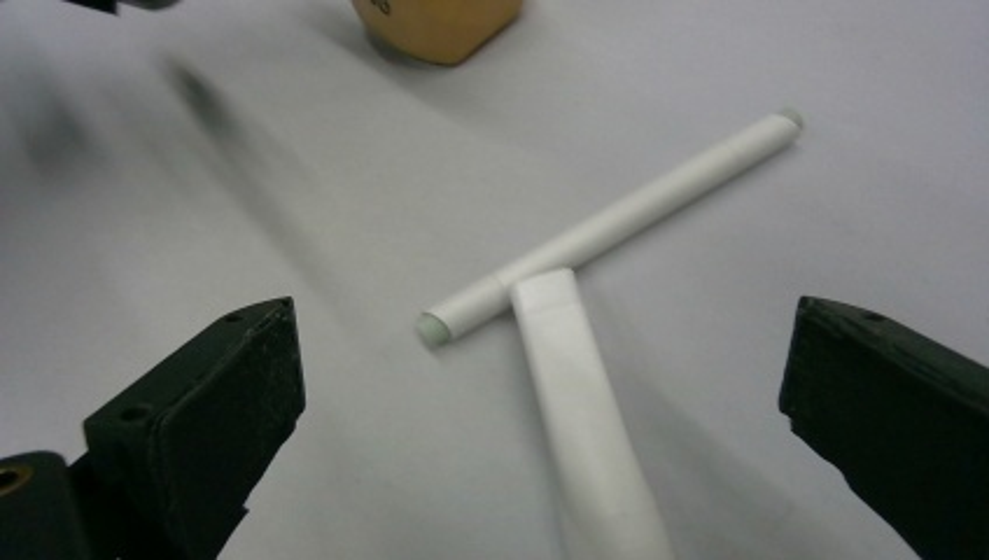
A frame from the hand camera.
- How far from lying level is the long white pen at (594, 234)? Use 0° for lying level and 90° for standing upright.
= 0 deg
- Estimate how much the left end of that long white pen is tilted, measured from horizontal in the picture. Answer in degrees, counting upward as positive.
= -29
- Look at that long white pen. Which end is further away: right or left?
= right
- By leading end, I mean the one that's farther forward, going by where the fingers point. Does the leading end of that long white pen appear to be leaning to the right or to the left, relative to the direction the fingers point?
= right
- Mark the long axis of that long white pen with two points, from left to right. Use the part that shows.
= (419, 332) and (801, 118)
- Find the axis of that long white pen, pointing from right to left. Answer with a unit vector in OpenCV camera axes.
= (-0.87, 0.48, -0.11)
